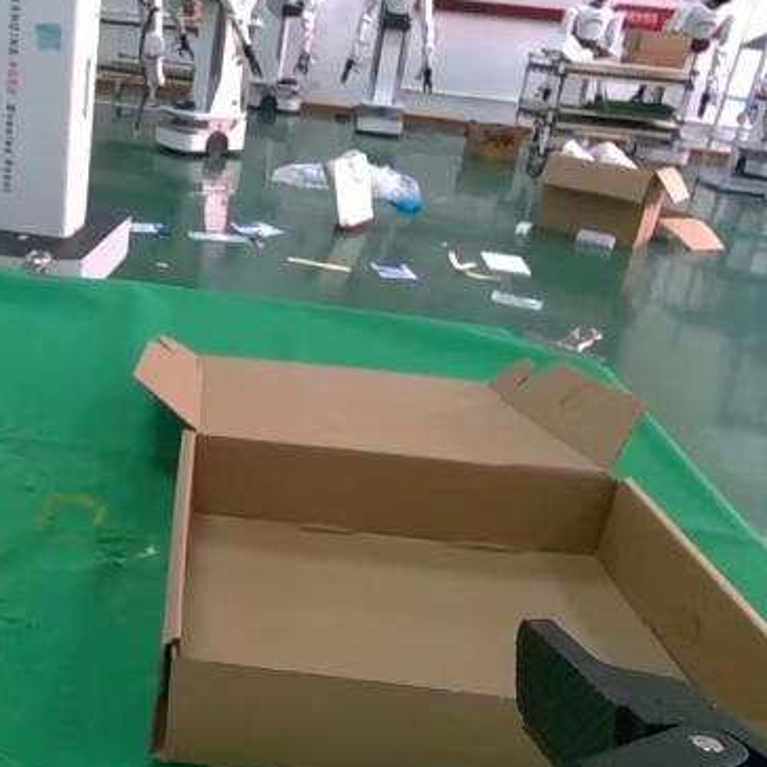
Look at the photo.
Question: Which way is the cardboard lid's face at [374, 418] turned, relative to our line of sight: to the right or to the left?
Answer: to the right

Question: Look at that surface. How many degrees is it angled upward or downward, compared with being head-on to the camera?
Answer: 68 degrees upward

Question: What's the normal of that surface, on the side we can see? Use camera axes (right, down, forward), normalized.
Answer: x=0.16, y=-0.93, z=-0.33

